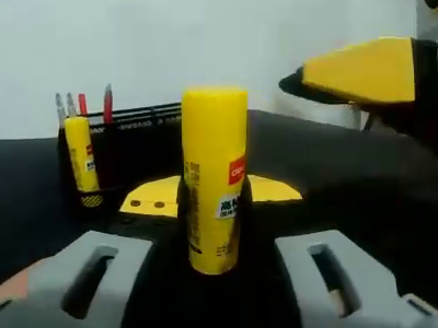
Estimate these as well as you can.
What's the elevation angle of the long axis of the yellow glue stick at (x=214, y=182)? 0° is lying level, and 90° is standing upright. 87°
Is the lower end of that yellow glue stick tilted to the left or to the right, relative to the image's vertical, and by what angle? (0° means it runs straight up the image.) 0°
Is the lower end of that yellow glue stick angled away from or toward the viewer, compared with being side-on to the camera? away
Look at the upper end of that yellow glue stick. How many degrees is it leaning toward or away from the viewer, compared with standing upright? away by 1°
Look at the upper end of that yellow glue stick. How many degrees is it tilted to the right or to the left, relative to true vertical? right by 3°
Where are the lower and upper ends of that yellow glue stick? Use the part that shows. (x=213, y=274) and (x=214, y=88)
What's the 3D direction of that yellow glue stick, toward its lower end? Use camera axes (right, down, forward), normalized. x=-0.01, y=0.91, z=0.42
